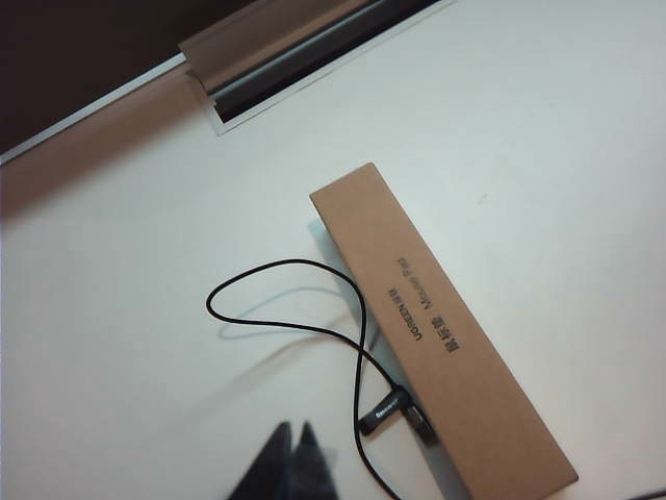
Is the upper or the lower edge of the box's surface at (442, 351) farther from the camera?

The upper edge.

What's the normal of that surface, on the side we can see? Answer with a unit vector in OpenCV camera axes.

x=-0.25, y=-0.44, z=-0.86

